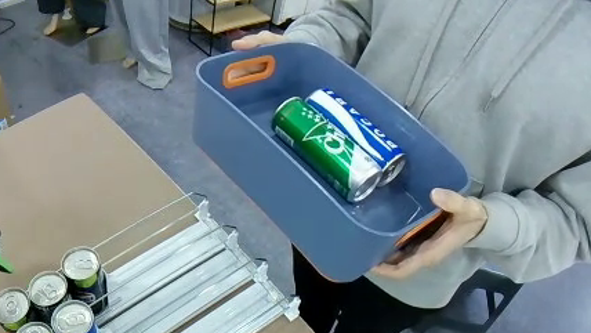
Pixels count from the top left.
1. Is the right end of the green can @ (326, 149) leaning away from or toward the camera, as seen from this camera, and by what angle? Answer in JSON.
{"direction": "toward", "degrees": 23}
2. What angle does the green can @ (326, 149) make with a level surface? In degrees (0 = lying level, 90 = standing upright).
0 deg
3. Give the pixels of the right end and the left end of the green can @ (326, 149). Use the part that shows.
(371, 191) and (278, 108)
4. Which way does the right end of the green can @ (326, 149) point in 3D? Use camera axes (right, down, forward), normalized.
x=0.66, y=0.63, z=-0.41
